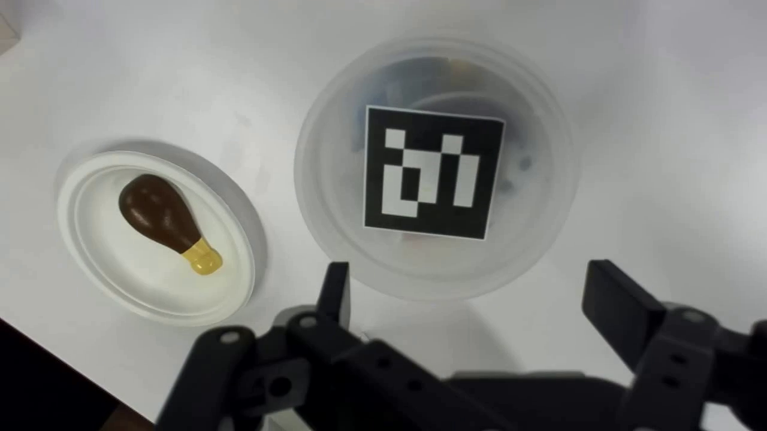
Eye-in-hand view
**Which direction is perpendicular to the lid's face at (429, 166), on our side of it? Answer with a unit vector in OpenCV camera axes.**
x=-0.13, y=0.46, z=-0.88

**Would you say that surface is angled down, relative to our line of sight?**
yes

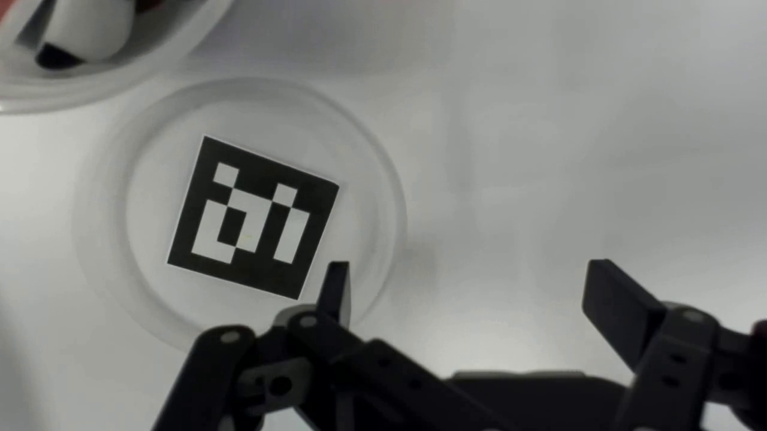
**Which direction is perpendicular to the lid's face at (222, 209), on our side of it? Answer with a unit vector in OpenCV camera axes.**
x=0.12, y=0.27, z=-0.95

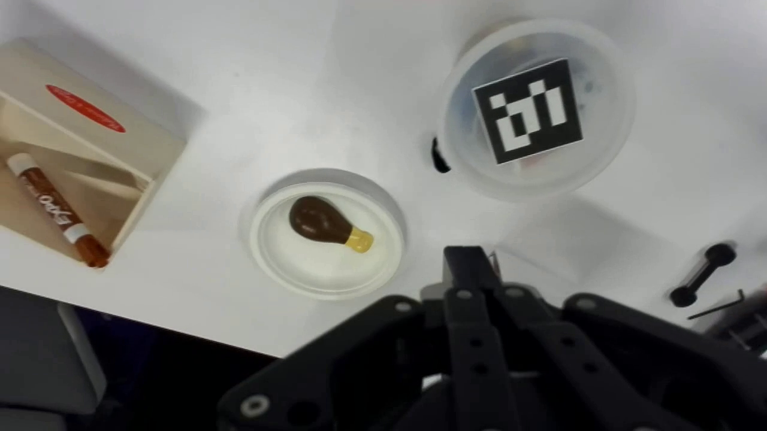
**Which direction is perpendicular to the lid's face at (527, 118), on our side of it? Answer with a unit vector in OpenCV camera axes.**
x=-0.04, y=0.56, z=-0.83

